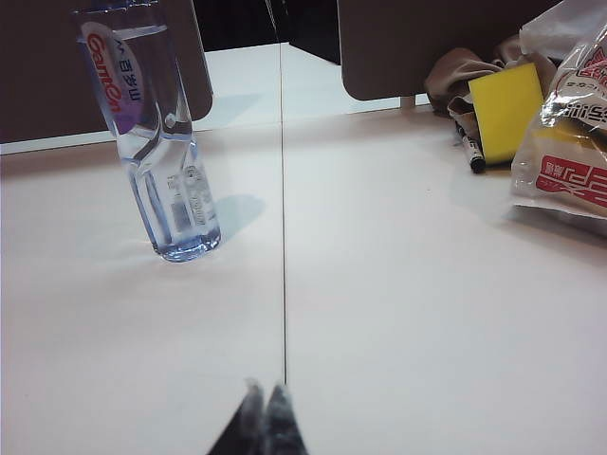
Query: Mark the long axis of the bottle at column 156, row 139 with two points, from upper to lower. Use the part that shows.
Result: column 108, row 0 and column 196, row 257
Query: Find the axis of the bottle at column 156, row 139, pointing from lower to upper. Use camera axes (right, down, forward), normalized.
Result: x=-0.12, y=-0.81, z=-0.57
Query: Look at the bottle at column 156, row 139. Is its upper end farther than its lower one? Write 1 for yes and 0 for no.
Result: 0
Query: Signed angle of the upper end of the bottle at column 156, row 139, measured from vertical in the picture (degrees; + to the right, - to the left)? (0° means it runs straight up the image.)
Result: -19
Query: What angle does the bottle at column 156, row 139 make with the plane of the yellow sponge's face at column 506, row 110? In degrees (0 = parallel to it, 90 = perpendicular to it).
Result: 47°
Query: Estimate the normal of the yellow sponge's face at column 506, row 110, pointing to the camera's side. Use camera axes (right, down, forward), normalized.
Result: x=-0.46, y=-0.23, z=-0.86
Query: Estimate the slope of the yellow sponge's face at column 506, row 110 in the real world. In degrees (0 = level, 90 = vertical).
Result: 46°
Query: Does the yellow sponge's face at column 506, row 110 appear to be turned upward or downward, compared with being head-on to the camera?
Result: up
